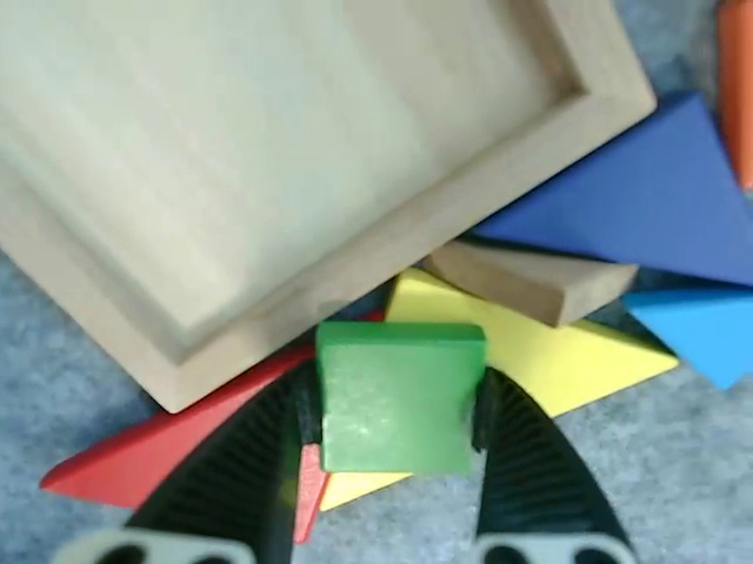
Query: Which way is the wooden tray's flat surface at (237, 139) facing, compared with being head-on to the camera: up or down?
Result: Down
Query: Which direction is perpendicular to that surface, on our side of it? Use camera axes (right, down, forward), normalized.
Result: [0.00, 0.39, -0.92]
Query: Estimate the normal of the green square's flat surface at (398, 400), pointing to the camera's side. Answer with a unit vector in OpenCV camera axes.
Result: [-0.03, 0.33, -0.94]
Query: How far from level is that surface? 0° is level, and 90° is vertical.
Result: 5°
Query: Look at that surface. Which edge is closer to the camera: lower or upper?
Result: Upper
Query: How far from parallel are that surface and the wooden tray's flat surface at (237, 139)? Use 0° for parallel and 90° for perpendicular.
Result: 4°
